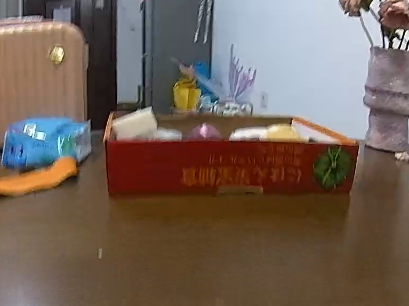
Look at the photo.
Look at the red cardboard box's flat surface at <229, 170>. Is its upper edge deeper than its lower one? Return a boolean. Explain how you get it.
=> Normal (right, down, forward): (0.19, 0.27, -0.94)
Result: false
